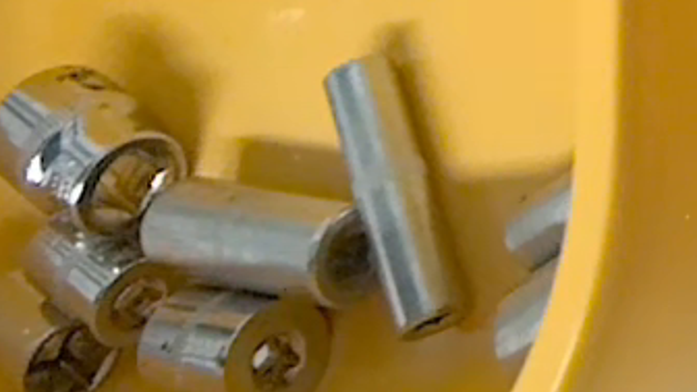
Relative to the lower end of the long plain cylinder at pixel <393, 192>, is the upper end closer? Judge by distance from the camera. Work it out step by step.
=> Ends: upper <358, 57>; lower <429, 330>
Axis, lower to upper (right, down, forward): (-0.26, -0.90, 0.36)
Result: no
